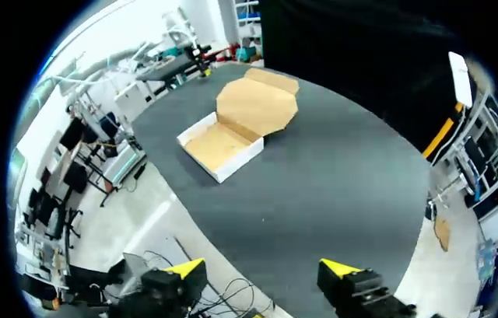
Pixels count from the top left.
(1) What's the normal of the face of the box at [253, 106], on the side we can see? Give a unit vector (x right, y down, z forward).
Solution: x=-0.46, y=-0.24, z=-0.86
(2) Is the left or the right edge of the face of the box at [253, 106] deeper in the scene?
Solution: Left
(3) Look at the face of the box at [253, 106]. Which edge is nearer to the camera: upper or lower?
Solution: Lower
